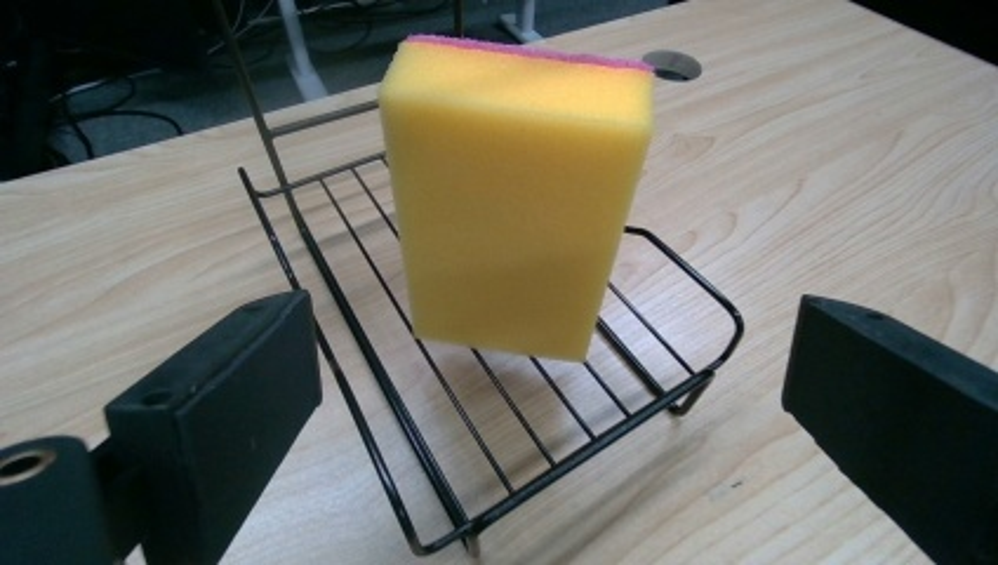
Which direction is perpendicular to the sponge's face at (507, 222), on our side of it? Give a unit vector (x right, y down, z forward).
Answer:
x=-0.12, y=0.74, z=-0.66
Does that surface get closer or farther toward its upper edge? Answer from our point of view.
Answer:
Closer.
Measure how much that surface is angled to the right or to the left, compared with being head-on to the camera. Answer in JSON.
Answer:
{"direction": "left", "degrees": 9}
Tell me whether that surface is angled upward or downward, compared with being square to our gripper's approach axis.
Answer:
Down.
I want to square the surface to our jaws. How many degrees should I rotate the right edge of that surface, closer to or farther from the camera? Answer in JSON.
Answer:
{"turn": "farther", "degrees": 7}
